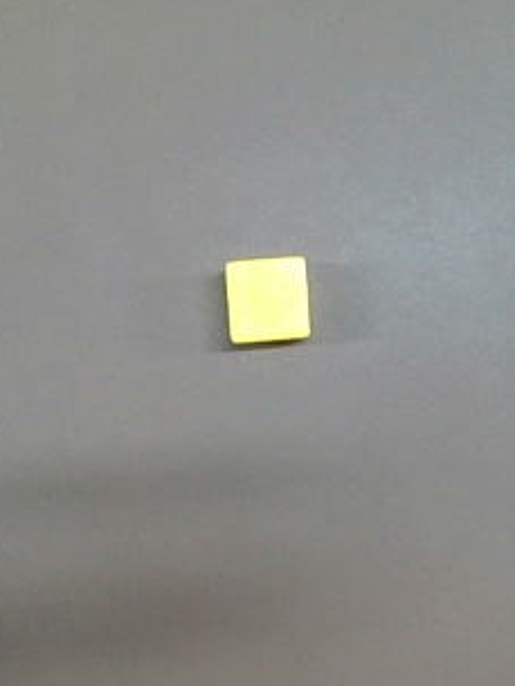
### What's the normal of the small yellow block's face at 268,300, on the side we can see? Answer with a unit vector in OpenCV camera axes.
x=-0.08, y=-0.04, z=-1.00

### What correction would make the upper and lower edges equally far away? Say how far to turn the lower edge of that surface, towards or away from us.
turn it 5° away from us

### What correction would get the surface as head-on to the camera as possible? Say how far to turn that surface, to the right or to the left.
turn it 4° right

